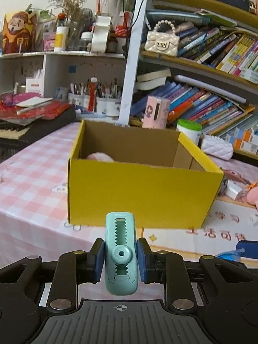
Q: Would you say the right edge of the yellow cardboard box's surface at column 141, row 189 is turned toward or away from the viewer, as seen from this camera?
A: away from the viewer
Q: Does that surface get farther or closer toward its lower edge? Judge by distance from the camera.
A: farther
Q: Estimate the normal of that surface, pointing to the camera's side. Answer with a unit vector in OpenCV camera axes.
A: (0.12, 0.49, -0.86)
